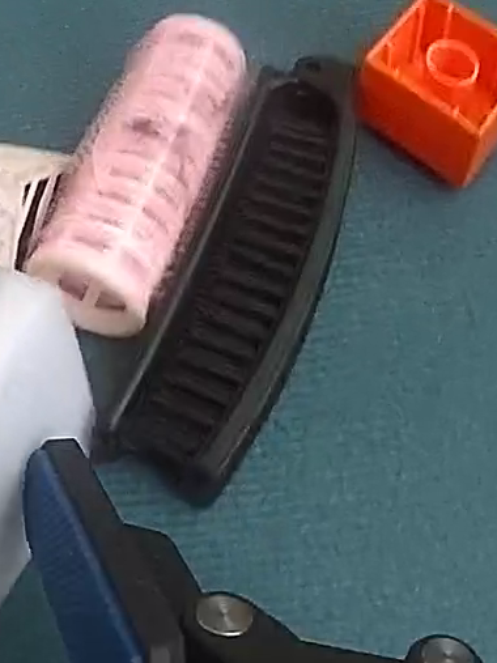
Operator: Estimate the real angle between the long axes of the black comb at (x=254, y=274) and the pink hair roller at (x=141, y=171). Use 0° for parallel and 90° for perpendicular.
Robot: 2°
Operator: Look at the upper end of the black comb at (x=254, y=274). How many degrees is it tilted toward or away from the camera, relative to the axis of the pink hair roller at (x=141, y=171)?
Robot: 2° away
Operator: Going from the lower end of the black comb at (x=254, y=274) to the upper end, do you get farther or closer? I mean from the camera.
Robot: Farther
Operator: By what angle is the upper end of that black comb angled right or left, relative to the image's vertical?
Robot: 20° right
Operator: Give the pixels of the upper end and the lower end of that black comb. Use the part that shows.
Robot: (x=324, y=55) and (x=163, y=487)
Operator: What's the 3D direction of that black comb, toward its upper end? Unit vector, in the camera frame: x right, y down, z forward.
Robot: [0.32, -0.81, 0.48]
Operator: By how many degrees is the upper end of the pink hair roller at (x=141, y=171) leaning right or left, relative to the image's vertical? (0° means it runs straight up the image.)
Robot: 26° right
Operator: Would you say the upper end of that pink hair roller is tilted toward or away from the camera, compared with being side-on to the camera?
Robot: Away
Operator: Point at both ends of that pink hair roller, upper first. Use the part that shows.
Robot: (x=210, y=20) and (x=65, y=320)
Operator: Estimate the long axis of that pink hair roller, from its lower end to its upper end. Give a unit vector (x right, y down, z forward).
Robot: [0.34, -0.82, 0.46]
